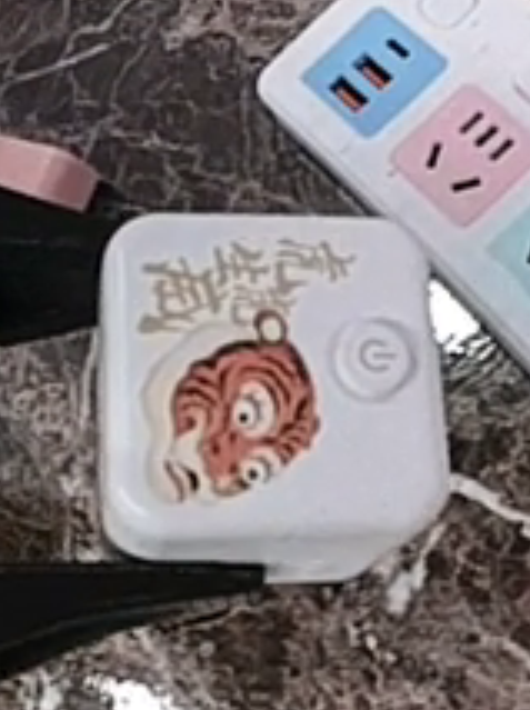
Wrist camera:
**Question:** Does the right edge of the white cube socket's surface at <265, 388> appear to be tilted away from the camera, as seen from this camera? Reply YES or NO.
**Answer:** YES

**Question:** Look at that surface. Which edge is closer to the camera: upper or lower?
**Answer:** the lower edge

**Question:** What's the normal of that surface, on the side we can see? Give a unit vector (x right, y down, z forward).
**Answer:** [0.14, -0.33, -0.93]

